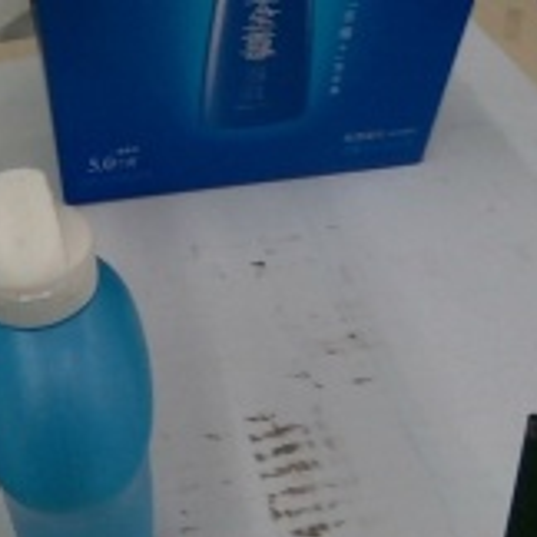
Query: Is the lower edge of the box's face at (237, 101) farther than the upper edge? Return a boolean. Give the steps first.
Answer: Normal (right, down, forward): (0.24, 0.66, -0.71)
Result: True
